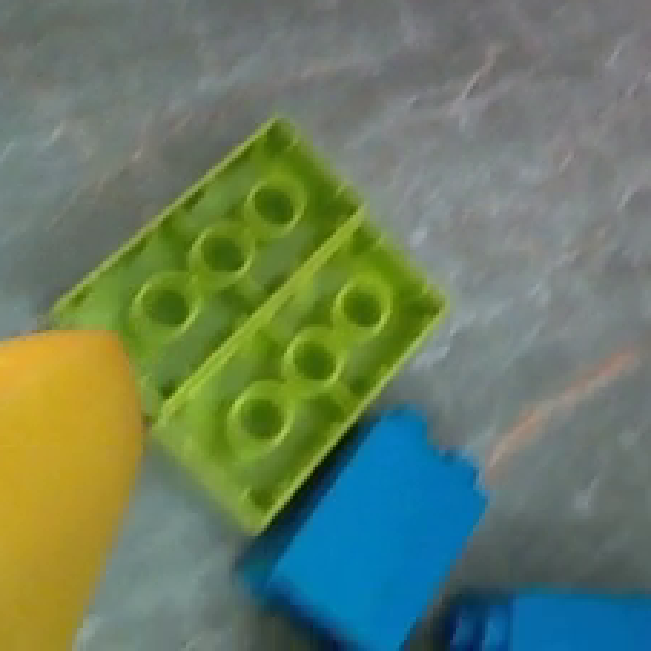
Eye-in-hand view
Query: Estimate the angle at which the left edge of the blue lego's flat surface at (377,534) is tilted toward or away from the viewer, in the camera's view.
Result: 20 deg toward
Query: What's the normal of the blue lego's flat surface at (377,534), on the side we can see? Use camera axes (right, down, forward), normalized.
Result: (0.30, -0.17, -0.94)
